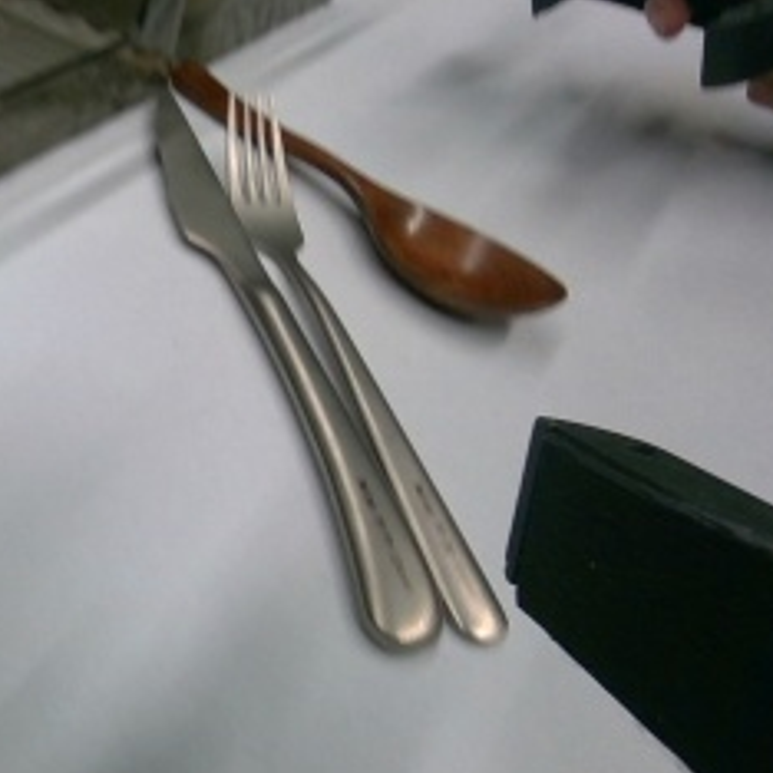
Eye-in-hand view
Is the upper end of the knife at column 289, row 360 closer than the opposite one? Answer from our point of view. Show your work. Ends: upper column 151, row 98; lower column 435, row 640
Axis, lower to upper (right, down, forward): [-0.43, -0.75, 0.51]
Result: no
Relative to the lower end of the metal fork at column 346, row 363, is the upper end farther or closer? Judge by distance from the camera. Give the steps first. Ends: upper column 212, row 107; lower column 491, row 642
Axis, lower to upper (right, down, forward): [-0.39, -0.75, 0.54]
Result: farther
